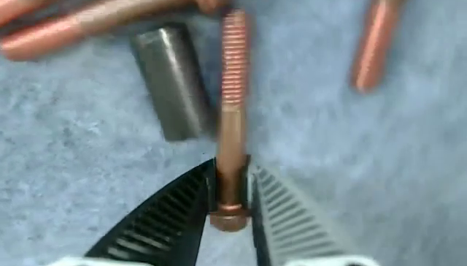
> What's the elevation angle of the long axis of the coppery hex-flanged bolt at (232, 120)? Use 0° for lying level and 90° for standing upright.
2 degrees
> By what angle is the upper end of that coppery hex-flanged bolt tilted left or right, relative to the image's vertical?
right by 2 degrees
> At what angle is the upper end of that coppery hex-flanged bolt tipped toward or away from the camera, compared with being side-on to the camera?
toward the camera by 29 degrees
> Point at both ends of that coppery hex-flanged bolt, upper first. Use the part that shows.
(235, 9) and (229, 231)
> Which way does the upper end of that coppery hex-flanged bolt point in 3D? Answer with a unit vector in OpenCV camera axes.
[0.03, -0.88, -0.47]
